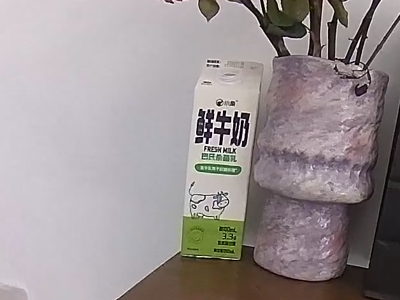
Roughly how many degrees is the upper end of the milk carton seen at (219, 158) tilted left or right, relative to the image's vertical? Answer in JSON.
{"direction": "right", "degrees": 5}

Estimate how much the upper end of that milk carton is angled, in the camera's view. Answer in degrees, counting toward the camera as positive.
6

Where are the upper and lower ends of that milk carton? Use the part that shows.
(229, 59) and (212, 257)

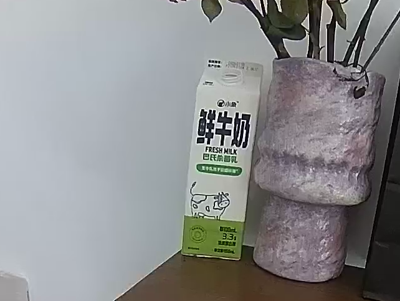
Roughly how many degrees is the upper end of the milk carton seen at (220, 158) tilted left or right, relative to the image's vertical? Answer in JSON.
{"direction": "right", "degrees": 5}

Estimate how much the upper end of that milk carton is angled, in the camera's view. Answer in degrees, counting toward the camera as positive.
7

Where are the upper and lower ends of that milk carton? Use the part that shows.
(231, 60) and (213, 257)

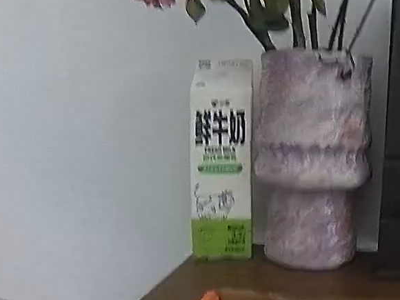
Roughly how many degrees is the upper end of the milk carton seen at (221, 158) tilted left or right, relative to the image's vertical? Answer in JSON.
{"direction": "right", "degrees": 1}

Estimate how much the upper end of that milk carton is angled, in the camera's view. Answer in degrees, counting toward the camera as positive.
6

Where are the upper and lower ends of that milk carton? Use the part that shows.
(225, 59) and (222, 258)

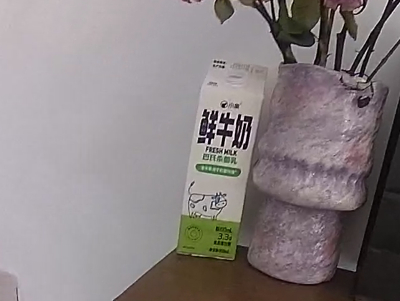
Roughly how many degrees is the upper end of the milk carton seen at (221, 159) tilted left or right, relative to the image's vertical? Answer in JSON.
{"direction": "right", "degrees": 9}

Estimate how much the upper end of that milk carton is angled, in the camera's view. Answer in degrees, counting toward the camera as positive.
8

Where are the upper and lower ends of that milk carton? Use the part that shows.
(239, 62) and (207, 256)

